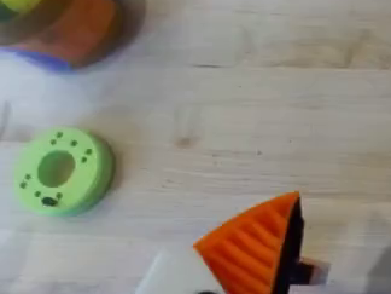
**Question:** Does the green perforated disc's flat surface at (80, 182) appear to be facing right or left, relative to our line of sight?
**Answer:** left

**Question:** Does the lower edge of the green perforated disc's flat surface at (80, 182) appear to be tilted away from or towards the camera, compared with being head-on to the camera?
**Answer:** towards the camera

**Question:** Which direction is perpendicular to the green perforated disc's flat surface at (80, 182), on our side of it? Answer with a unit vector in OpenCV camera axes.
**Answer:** x=-0.45, y=-0.33, z=-0.83

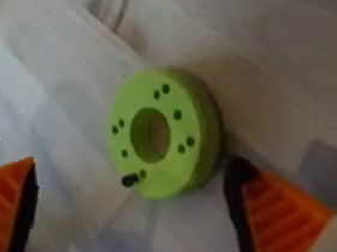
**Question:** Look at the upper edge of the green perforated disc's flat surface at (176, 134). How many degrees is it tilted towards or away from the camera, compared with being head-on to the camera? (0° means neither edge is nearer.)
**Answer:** 5 deg towards the camera

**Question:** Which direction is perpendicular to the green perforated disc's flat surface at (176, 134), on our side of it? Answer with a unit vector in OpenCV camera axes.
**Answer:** x=-0.66, y=0.05, z=-0.75

